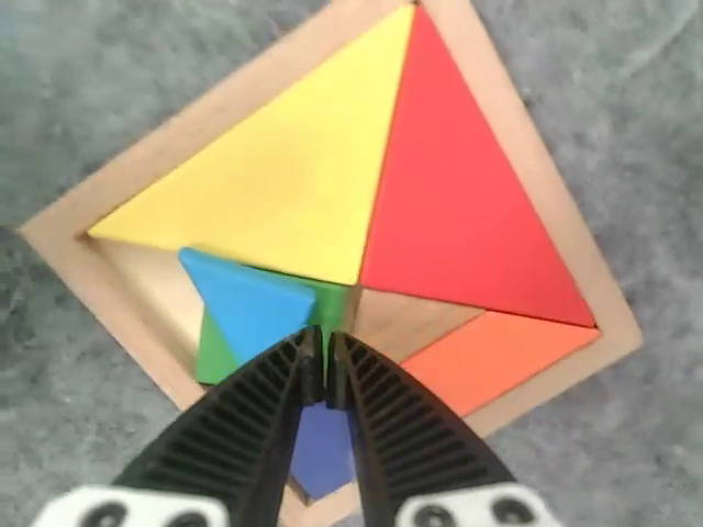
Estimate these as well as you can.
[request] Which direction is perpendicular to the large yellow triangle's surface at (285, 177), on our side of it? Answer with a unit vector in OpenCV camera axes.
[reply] [0.05, 0.28, -0.96]
